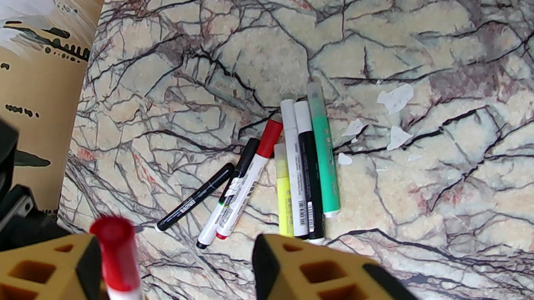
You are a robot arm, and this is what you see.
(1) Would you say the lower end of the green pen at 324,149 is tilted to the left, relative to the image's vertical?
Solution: nope
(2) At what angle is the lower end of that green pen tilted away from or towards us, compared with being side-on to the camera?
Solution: towards us by 9°
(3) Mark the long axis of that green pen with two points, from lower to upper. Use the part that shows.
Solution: 332,217 and 312,81
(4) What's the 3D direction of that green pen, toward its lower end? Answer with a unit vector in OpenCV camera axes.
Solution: x=0.13, y=0.98, z=-0.18
